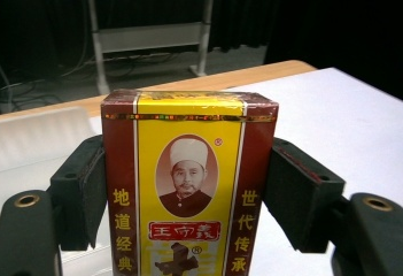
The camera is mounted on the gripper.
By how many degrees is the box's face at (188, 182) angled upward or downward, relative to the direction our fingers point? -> downward by 1 degree
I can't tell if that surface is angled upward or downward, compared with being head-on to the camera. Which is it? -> downward
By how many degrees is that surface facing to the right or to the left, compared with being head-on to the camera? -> to the right by 5 degrees
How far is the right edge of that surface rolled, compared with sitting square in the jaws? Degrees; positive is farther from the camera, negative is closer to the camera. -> -1
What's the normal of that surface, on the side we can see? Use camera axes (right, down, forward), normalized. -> (0.13, 0.31, -0.94)
